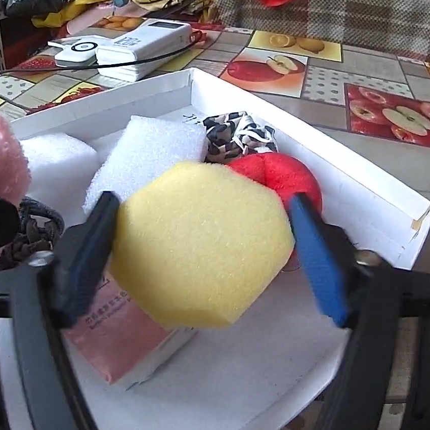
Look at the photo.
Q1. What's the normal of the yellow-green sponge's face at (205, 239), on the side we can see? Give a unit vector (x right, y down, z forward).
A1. [0.07, -0.37, -0.93]

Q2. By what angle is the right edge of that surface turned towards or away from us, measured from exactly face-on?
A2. away by 3°

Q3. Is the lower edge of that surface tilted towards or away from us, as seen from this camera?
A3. towards

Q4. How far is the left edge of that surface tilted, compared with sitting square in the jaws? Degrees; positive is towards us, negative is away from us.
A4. 2

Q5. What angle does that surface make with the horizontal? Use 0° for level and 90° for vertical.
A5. 19°

